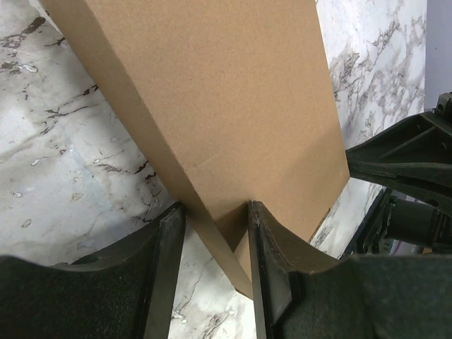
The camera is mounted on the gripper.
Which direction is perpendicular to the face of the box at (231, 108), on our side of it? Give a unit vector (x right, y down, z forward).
(0.68, 0.13, -0.72)
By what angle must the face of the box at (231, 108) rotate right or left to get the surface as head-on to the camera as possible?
turn it 44 degrees left
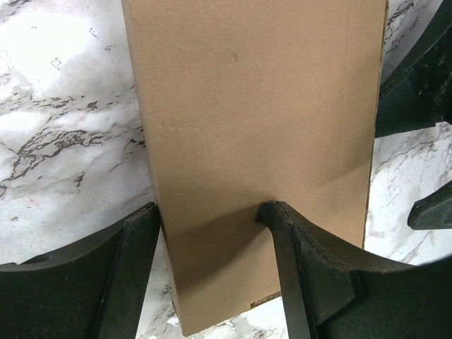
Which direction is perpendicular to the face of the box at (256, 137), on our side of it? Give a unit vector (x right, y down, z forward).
(0.41, 0.26, -0.87)
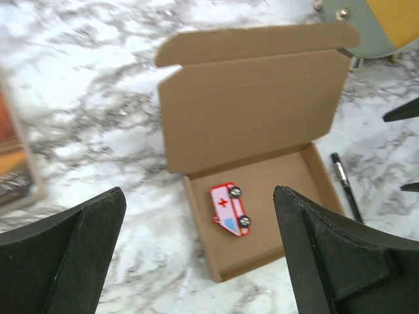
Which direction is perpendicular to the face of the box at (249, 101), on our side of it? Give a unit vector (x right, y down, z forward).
(0.38, 0.53, -0.76)
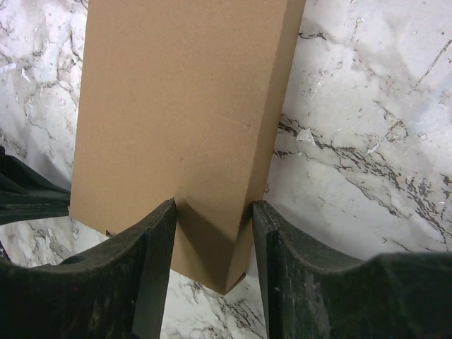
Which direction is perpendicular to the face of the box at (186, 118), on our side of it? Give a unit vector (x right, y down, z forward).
(-0.45, 0.06, -0.89)
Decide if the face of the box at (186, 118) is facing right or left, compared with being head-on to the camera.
left
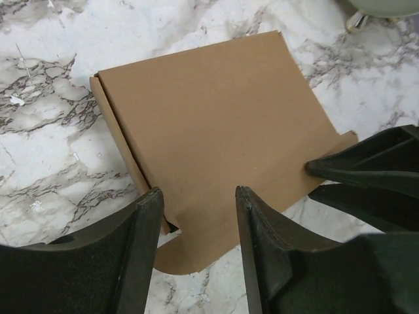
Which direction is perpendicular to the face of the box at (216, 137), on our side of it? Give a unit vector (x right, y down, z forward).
(0.36, -0.26, -0.89)
